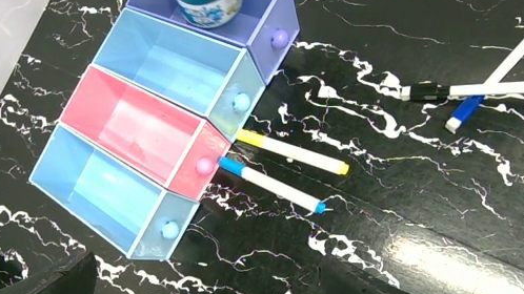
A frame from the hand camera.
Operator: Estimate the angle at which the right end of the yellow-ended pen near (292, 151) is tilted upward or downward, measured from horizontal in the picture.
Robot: downward by 18 degrees
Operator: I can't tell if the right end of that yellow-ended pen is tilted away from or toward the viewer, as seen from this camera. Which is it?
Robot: toward the viewer
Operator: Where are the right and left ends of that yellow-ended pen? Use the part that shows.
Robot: (348, 170) and (238, 134)
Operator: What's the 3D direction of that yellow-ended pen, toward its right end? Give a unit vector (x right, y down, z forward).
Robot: [0.89, 0.31, -0.33]
